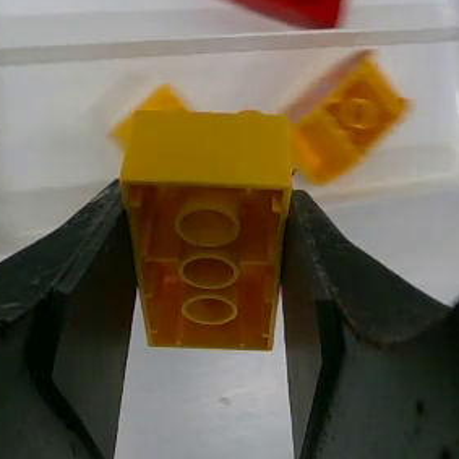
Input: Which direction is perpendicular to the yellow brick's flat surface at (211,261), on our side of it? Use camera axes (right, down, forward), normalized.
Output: x=-0.04, y=0.75, z=-0.66
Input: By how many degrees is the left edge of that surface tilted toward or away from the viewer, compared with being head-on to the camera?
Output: Away by 6°.
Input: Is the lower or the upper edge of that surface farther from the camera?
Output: Lower.
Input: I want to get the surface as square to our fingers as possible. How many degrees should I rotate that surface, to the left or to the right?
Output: Turn it right by 2°.
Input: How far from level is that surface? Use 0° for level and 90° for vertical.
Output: 48°.
